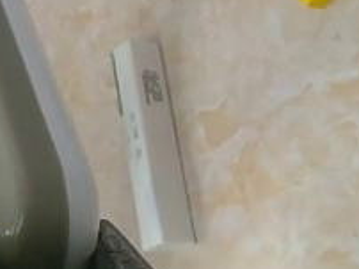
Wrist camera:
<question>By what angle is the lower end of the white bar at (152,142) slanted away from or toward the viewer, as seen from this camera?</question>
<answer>19 degrees toward</answer>
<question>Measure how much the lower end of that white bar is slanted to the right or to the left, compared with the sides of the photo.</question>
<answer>10 degrees right</answer>
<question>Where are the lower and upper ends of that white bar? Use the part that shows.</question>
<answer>(171,246) and (134,40)</answer>
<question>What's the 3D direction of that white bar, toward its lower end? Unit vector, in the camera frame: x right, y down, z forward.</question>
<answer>(0.18, 0.93, -0.32)</answer>
